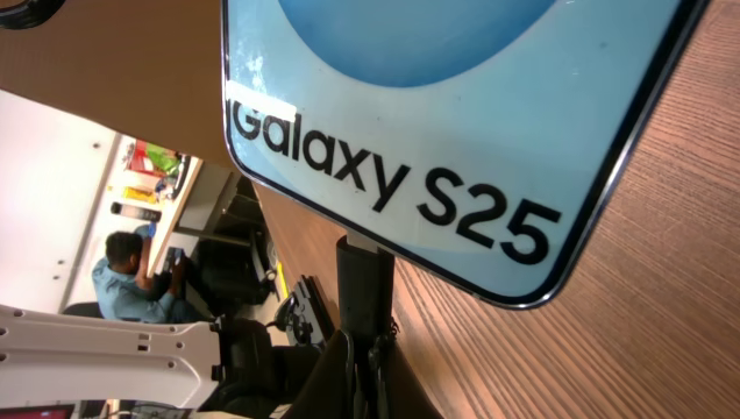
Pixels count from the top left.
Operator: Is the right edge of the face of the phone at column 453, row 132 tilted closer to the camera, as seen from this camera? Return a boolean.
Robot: True
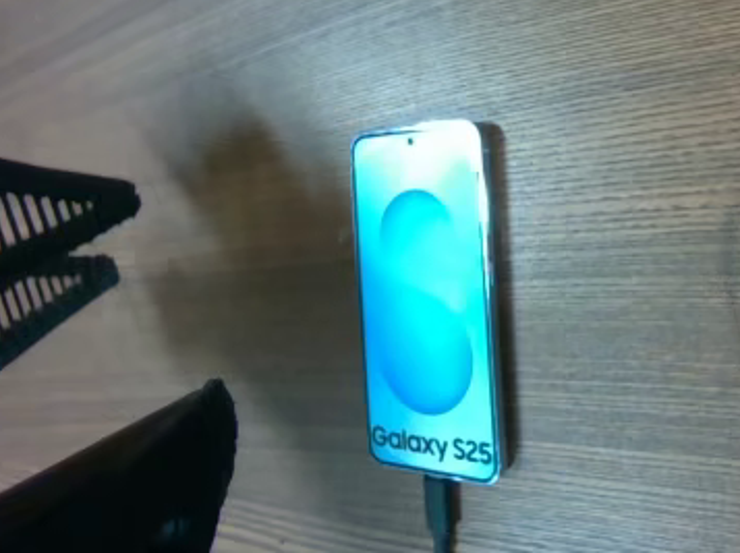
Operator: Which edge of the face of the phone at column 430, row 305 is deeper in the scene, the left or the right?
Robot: The left edge
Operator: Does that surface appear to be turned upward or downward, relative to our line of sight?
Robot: Downward
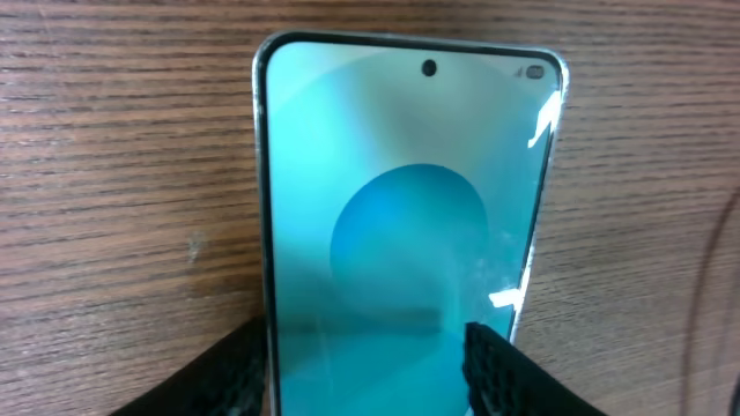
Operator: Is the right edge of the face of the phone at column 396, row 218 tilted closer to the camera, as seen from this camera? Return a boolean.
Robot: False
